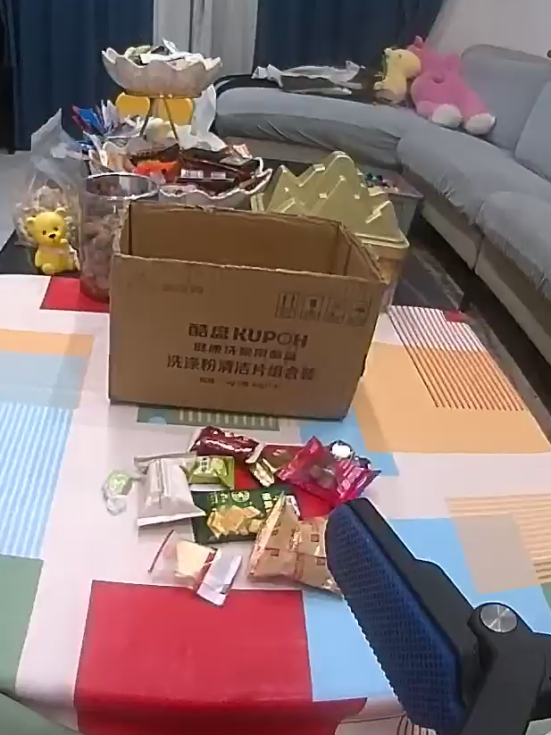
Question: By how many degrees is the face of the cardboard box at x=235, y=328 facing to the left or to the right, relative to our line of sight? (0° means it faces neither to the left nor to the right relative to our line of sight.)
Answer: 4° right.

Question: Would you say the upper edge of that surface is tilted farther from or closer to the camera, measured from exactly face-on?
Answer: Closer.

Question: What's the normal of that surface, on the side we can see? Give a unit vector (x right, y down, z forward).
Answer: (0.11, 0.59, -0.80)

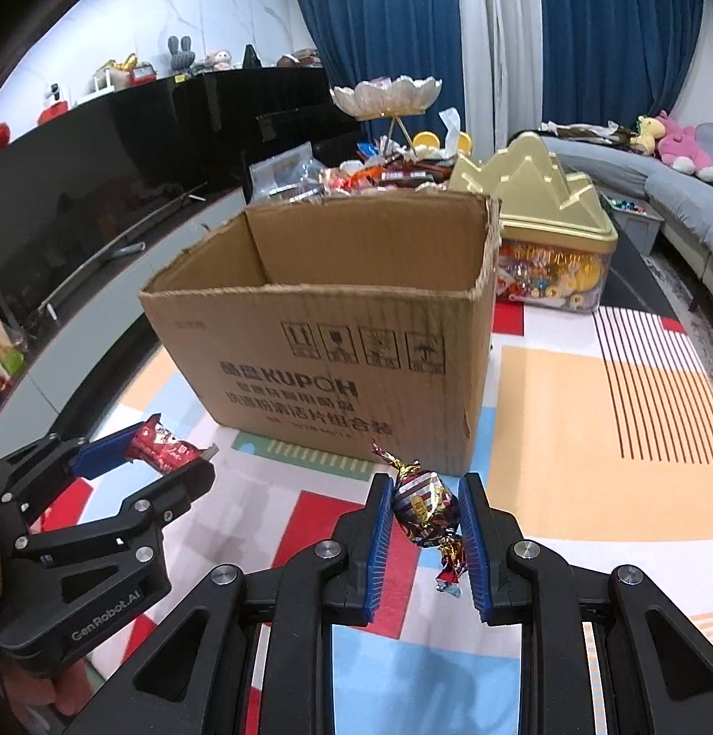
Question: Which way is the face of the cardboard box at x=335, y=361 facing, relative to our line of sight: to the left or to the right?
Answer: Left.

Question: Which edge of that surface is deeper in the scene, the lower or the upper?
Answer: Lower.

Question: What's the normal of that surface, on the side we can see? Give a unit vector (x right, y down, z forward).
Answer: (-0.36, 0.70, -0.62)

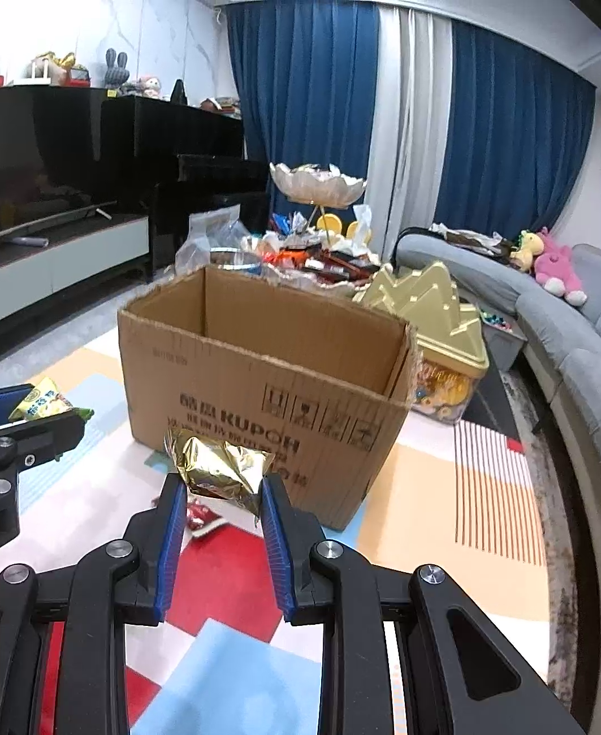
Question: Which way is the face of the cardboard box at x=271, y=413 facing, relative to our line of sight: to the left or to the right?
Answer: Left.

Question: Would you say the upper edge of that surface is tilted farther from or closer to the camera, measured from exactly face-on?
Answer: Closer.

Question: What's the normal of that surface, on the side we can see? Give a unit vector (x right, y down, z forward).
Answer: (-0.32, 0.49, -0.81)

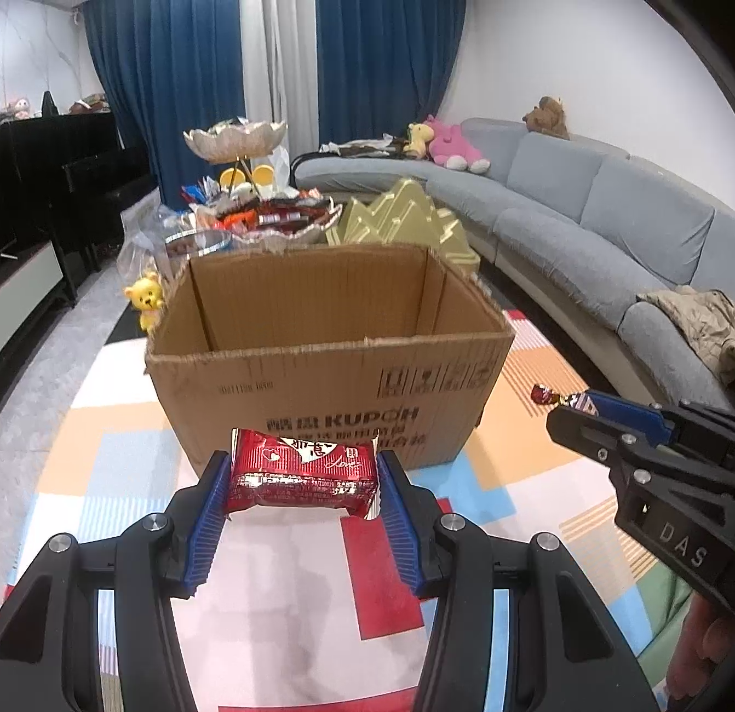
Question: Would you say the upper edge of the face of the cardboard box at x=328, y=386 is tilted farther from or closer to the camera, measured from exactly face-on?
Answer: Closer.

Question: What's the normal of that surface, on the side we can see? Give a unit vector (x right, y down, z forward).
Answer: (0.21, 0.65, -0.73)

